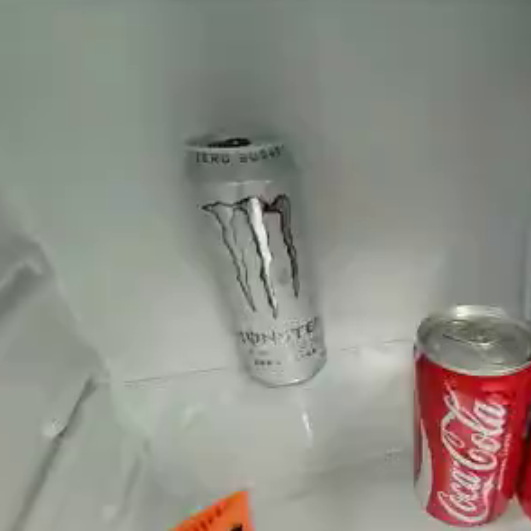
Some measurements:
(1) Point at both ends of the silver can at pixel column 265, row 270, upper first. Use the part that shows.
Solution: column 235, row 134 and column 290, row 384
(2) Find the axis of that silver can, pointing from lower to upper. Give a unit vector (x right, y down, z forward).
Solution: (-0.16, -0.91, -0.38)
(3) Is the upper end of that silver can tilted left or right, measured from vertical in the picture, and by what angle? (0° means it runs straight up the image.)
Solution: left by 13 deg
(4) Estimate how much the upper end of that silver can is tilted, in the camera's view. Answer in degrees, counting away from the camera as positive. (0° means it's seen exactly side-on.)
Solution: -24
